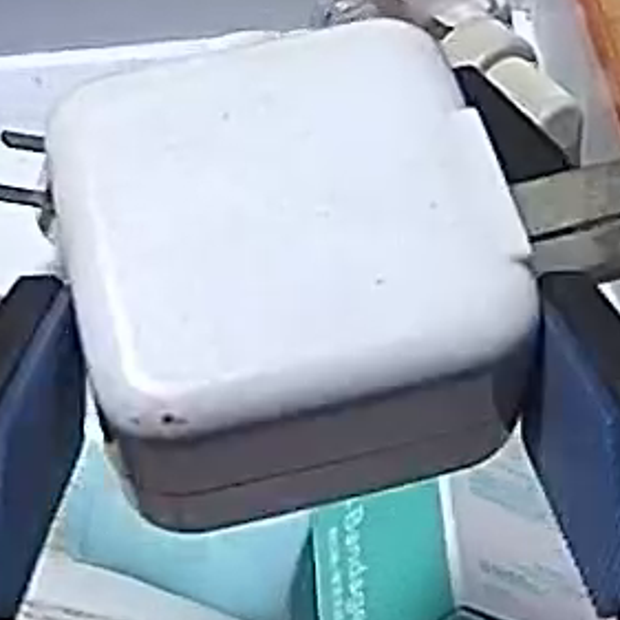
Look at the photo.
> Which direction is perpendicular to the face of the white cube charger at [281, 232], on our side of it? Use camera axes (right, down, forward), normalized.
[-0.04, -0.55, -0.83]
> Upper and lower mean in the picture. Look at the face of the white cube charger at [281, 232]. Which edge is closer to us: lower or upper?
Lower.
